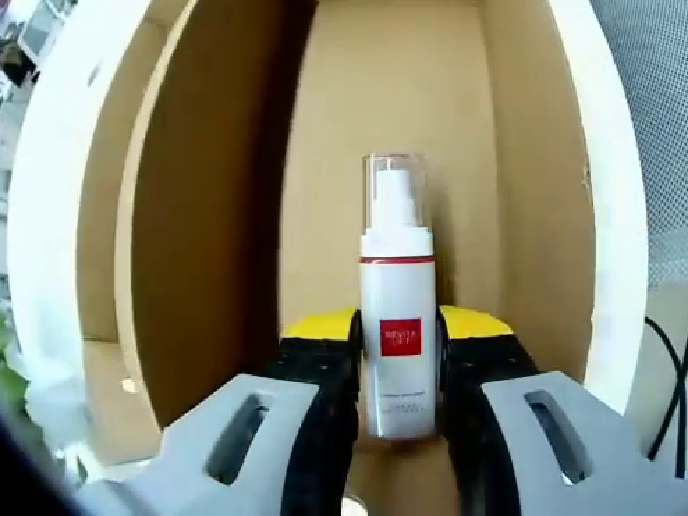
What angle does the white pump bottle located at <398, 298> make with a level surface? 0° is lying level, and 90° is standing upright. 6 degrees
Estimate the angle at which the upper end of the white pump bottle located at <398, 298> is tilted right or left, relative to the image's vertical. 1 degree left
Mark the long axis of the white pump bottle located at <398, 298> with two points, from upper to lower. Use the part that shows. <395, 154> and <402, 438>
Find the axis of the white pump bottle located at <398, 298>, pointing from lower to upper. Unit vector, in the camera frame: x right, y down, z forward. x=0.01, y=-1.00, z=0.05
